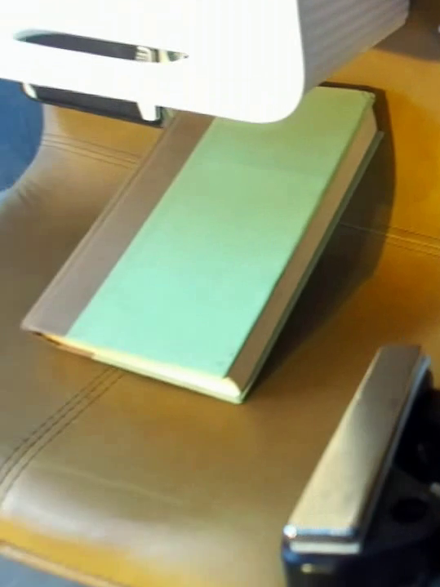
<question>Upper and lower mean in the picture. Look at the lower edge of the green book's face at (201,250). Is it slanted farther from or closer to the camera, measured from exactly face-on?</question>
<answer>Closer</answer>
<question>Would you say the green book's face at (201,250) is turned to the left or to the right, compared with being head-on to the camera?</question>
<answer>Left</answer>
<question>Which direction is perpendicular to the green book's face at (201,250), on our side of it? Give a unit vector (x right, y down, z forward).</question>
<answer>(-0.43, -0.46, -0.78)</answer>
